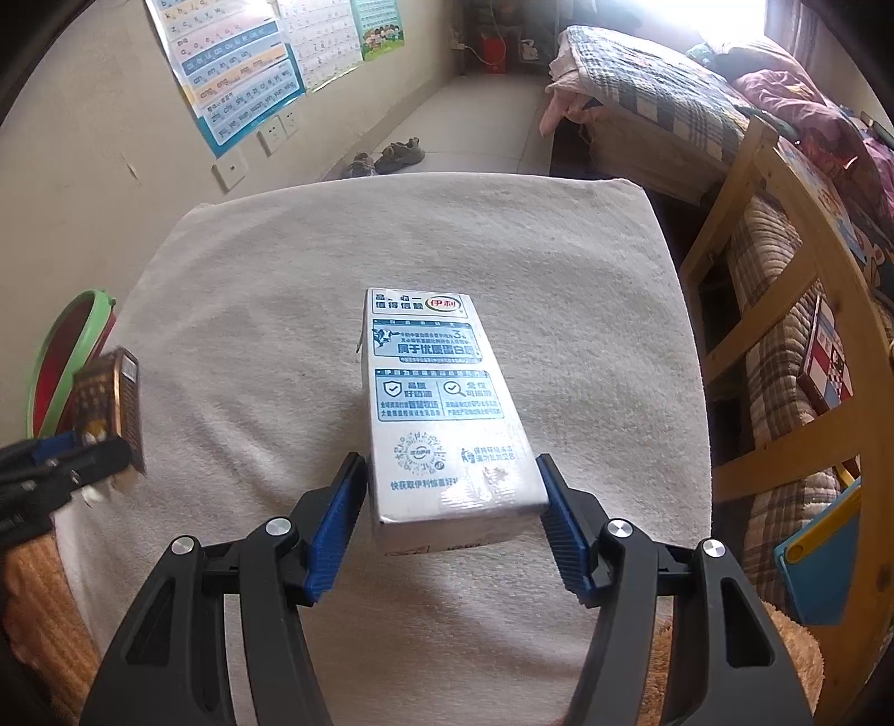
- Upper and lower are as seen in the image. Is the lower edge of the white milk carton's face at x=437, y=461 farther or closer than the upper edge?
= Closer
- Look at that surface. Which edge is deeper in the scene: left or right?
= The right edge
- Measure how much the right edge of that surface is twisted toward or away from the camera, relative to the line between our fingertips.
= Away from the camera by 10°
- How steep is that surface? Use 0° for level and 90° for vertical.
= 23°
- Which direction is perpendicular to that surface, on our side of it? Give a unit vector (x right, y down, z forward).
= [0.18, -0.68, -0.71]
